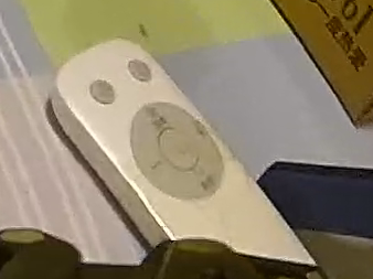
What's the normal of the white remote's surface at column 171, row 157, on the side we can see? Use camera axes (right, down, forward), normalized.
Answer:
x=0.45, y=-0.56, z=-0.69
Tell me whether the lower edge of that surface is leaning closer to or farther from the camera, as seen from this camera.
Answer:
closer
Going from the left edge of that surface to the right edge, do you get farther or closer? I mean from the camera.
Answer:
farther
